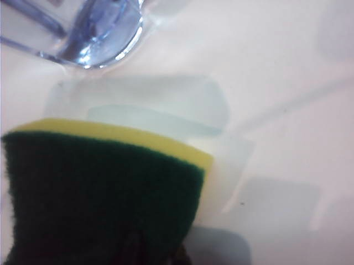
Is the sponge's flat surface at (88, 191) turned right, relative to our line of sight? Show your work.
Normal (right, down, forward): x=-0.32, y=-0.05, z=-0.95
Result: no

